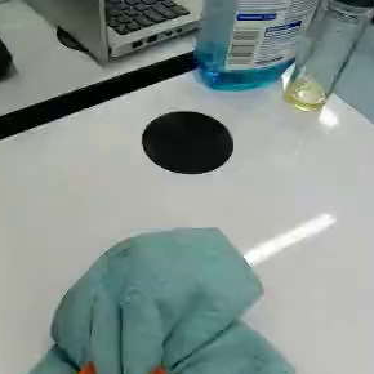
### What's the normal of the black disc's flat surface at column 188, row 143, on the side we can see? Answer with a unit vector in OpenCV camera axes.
[0.16, -0.71, -0.69]

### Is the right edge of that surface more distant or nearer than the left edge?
More distant

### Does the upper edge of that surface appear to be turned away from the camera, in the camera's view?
Yes

